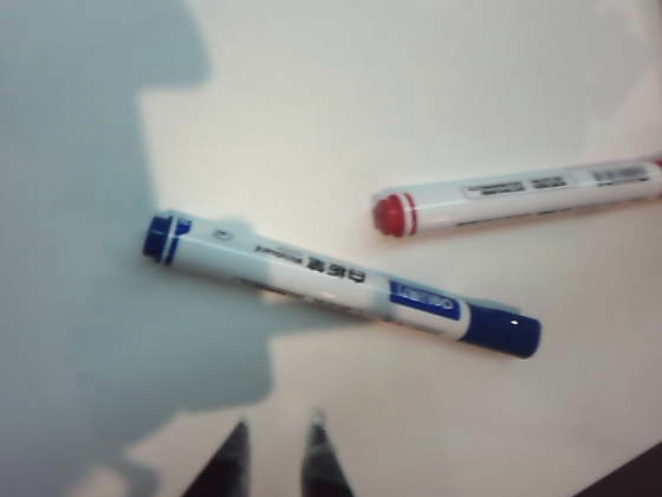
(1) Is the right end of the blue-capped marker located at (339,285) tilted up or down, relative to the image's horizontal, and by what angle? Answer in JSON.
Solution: {"direction": "down", "degrees": 16}
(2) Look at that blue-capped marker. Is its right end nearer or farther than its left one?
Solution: farther
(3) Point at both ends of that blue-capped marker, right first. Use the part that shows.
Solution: (538,343) and (148,231)
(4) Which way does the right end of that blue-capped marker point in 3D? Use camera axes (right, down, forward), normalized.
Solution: [0.91, 0.28, 0.31]
